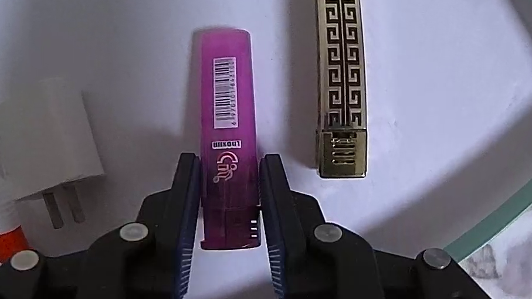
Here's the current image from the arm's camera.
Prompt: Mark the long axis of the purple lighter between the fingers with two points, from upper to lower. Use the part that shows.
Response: column 228, row 28 and column 233, row 249

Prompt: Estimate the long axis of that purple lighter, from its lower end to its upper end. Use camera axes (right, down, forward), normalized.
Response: [-0.04, -0.99, 0.11]

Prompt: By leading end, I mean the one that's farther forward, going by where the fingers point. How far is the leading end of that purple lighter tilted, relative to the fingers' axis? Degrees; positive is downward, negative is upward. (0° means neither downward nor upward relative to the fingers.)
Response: -56

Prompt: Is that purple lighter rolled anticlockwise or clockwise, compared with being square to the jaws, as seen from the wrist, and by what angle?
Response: 1° anticlockwise

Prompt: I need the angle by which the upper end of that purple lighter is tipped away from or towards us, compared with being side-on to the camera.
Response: 9° away from us

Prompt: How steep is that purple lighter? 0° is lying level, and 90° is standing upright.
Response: 7°

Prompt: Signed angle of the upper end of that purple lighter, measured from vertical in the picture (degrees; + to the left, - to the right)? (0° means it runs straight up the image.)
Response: 1

